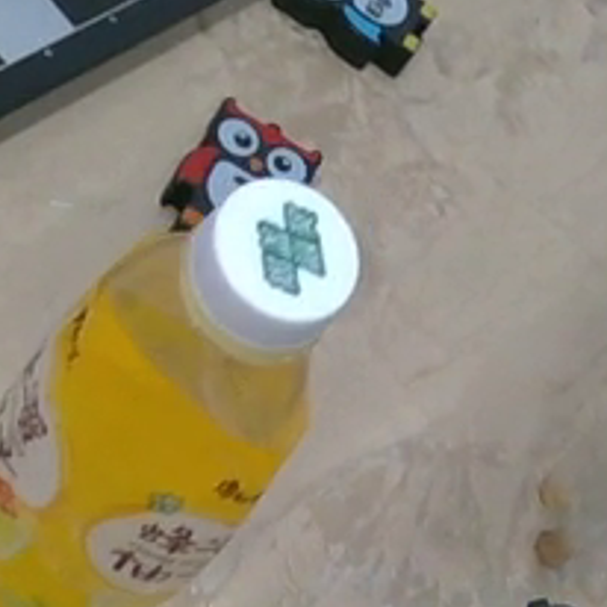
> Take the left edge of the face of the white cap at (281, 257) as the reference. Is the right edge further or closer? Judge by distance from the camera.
Further
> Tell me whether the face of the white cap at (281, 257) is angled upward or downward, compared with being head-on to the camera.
Up
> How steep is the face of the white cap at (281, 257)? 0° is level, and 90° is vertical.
6 degrees
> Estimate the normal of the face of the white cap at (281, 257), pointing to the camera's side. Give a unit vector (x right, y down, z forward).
[0.39, -0.36, -0.85]
